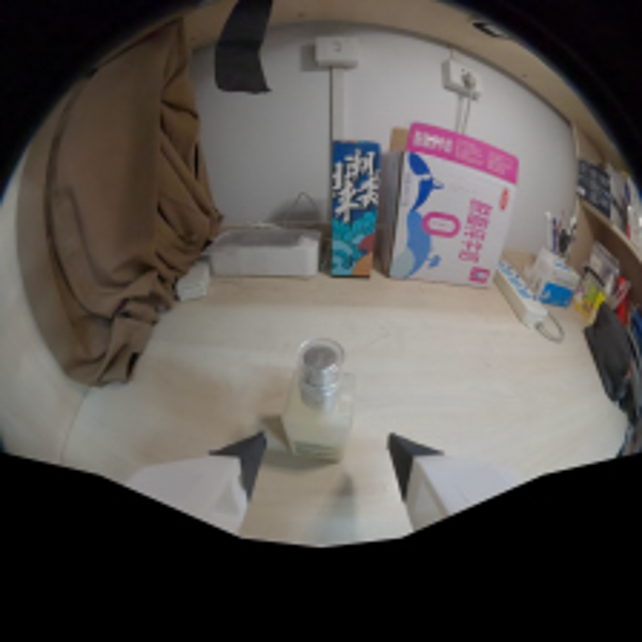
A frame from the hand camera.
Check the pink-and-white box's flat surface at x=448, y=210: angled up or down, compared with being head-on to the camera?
down
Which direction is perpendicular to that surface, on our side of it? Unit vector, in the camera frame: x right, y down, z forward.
[-0.08, 0.64, -0.77]
